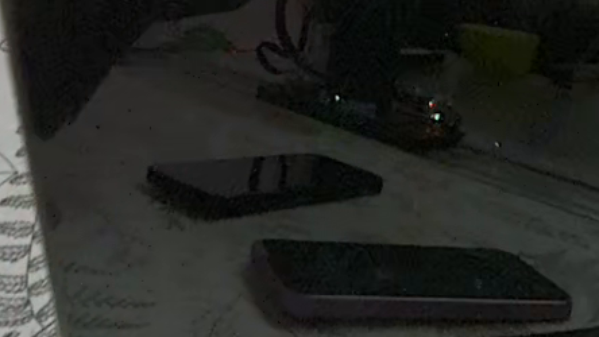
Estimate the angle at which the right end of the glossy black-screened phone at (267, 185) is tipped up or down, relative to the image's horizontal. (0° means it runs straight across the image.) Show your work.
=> Ends: right (383, 176); left (146, 194)
Result: 4 deg up
